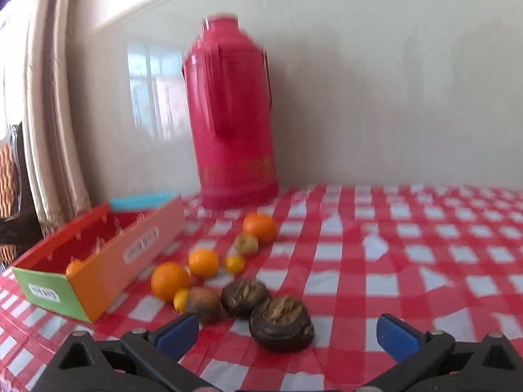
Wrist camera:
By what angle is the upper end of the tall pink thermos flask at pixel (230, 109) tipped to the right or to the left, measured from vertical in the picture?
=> 8° to the left.
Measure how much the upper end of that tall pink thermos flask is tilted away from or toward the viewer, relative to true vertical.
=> 2° toward the viewer.
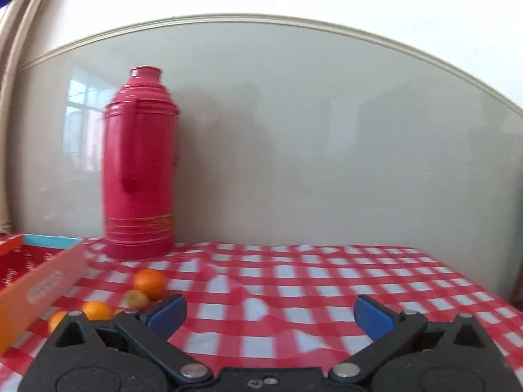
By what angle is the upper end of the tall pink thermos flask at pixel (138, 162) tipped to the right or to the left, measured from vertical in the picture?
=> 0°.
